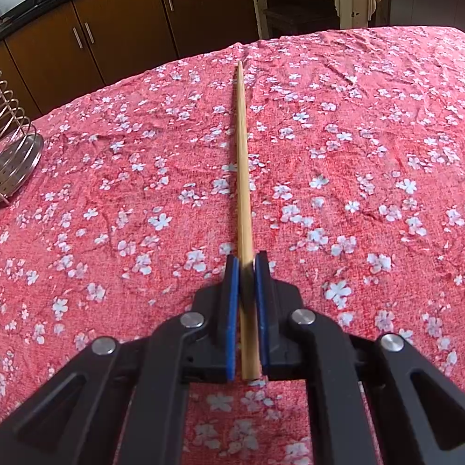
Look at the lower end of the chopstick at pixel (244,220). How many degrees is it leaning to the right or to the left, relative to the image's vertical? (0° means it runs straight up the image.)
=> 2° right
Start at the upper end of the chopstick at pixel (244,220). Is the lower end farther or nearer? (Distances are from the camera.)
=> nearer
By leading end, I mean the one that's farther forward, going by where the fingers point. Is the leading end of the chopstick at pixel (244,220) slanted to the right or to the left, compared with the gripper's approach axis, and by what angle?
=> 3° left
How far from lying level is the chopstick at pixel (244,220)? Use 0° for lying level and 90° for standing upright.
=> 1°
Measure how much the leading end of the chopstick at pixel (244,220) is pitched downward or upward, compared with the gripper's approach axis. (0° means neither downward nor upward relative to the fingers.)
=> 36° up
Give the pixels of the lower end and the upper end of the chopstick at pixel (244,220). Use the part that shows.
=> (250,379) and (239,60)
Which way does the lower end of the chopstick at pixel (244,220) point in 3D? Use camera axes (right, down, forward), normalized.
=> (0.01, 0.85, -0.53)
